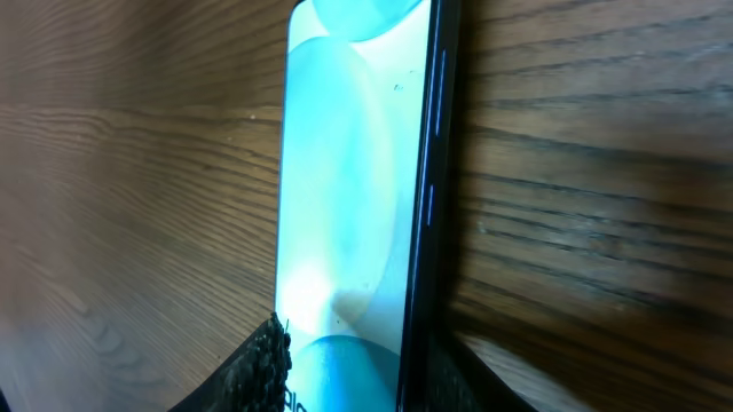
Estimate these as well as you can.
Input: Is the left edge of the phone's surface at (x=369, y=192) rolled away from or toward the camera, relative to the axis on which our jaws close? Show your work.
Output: Normal (right, down, forward): [-0.58, 0.01, -0.81]
Line between the fingertips: [1.00, 0.01, 0.00]
Result: away
